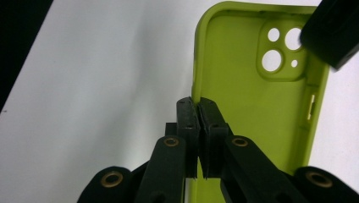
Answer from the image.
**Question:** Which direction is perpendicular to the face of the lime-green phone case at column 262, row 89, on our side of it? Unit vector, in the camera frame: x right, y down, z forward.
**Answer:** x=-0.08, y=0.24, z=-0.97

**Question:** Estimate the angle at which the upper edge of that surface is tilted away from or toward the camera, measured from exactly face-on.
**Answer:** Toward the camera by 11°

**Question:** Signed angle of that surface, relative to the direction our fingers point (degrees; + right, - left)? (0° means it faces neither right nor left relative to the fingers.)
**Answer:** -5

